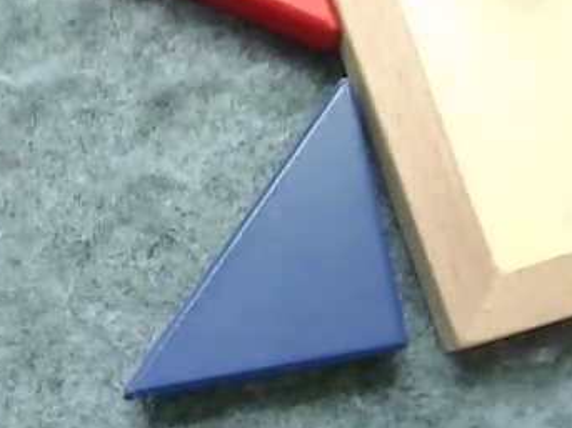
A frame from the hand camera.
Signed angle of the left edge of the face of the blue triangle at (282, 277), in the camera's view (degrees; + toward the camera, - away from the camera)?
3
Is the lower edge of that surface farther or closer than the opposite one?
Closer.
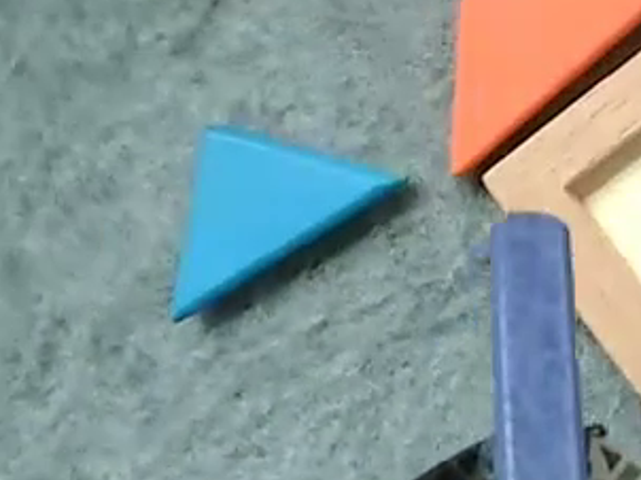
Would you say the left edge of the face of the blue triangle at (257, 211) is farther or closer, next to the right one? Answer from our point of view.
Farther.
